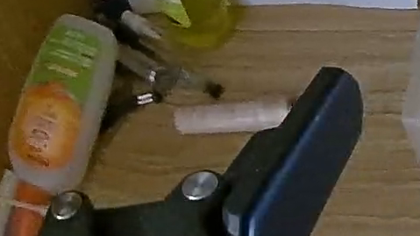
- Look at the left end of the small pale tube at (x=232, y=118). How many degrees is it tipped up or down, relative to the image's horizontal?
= 5° down
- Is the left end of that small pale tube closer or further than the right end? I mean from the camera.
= Further
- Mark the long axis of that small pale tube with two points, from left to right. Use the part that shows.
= (x=173, y=122) and (x=291, y=112)
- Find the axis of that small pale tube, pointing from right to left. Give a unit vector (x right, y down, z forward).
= x=-0.86, y=0.10, z=0.50
